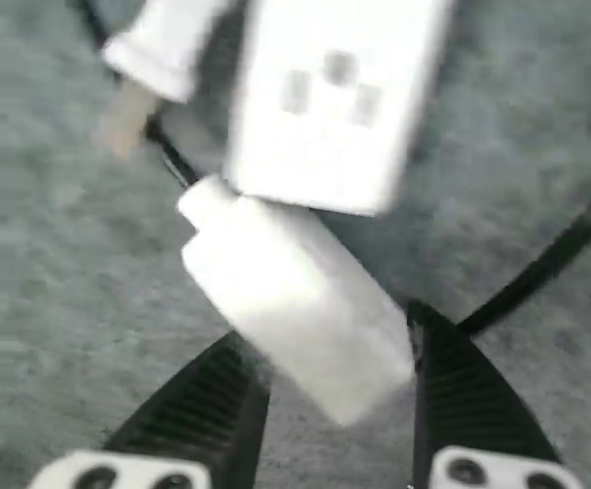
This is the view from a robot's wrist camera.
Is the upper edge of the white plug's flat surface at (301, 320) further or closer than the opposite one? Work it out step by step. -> Normal (right, down, forward): [-0.17, 0.33, -0.93]
Result: closer
